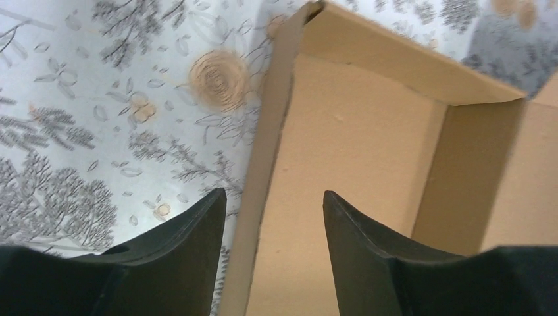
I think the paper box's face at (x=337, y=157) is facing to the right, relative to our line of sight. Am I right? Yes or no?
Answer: yes
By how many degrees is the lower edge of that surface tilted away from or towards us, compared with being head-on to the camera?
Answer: away by 11 degrees
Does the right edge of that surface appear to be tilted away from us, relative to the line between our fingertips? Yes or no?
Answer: yes
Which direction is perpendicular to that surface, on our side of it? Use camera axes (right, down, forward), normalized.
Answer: [0.36, 0.16, -0.92]
